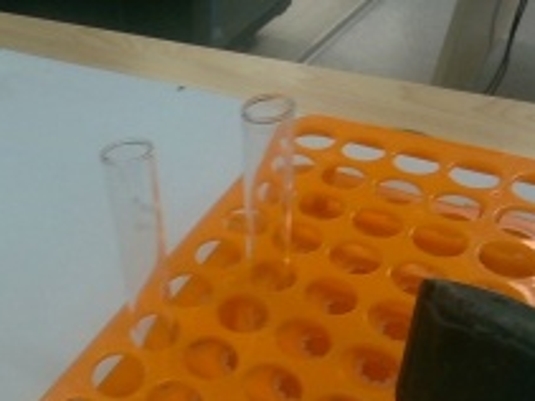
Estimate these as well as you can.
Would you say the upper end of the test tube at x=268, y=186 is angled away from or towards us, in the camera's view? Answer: towards
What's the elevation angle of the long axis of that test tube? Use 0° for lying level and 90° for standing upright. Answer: 83°
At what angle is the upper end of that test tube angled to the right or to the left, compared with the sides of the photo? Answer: 0°
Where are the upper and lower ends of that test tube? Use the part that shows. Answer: x=269, y=94 and x=267, y=273
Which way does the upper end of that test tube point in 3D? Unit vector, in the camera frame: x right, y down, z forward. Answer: [-0.01, -0.72, -0.69]
